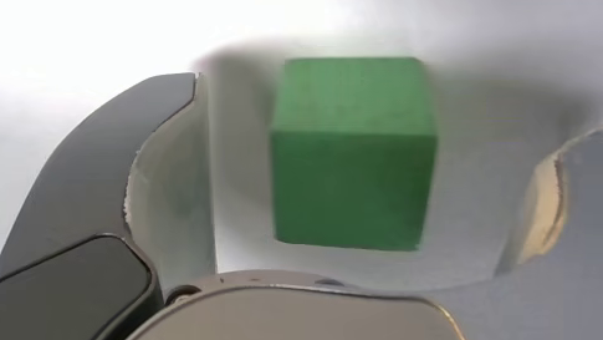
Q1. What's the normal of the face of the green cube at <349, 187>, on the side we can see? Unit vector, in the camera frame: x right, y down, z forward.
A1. [0.00, 0.51, -0.86]

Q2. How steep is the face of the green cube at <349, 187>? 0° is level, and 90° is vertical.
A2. 9°.

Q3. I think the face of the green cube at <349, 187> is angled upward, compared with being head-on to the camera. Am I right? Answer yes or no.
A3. No.

